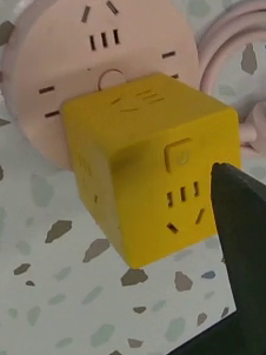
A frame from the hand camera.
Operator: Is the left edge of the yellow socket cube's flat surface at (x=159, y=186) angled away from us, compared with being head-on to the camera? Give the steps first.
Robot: Normal (right, down, forward): (0.41, 0.43, -0.80)
Result: no
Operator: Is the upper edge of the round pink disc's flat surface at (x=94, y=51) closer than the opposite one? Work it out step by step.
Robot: Normal (right, down, forward): (0.41, 0.41, -0.82)
Result: yes
